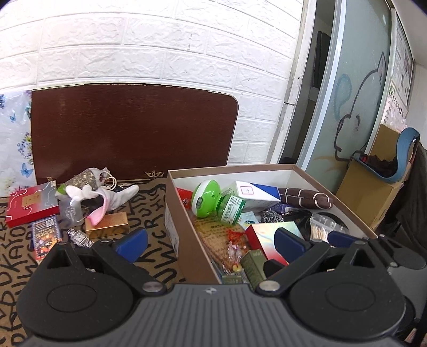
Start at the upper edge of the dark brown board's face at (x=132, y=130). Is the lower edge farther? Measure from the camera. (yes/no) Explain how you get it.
Normal (right, down, forward): x=0.41, y=0.47, z=-0.78
Result: yes
